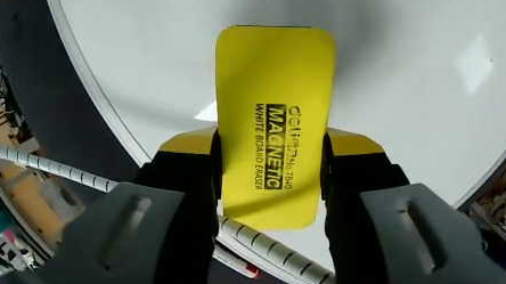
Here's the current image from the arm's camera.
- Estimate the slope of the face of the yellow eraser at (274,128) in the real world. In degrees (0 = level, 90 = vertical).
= 3°.
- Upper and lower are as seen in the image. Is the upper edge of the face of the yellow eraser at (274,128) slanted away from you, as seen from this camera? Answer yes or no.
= No.
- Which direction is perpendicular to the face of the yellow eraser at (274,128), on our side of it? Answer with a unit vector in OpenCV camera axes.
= x=-0.06, y=0.45, z=-0.89
